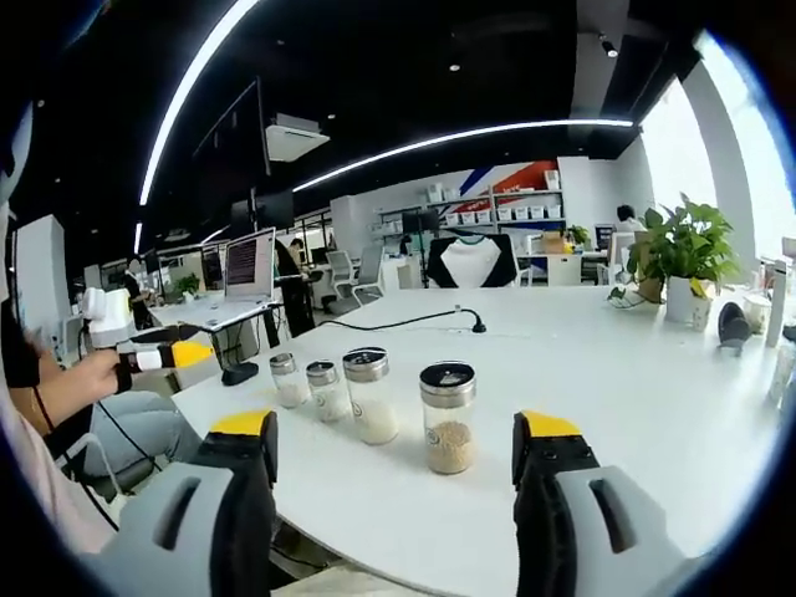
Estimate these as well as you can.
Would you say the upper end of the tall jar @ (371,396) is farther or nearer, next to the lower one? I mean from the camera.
Nearer

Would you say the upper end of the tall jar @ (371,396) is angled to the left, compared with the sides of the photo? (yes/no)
Yes

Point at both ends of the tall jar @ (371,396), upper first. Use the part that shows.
(362,347) and (380,444)

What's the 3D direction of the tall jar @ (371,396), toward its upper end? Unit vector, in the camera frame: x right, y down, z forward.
[-0.12, -0.98, -0.15]

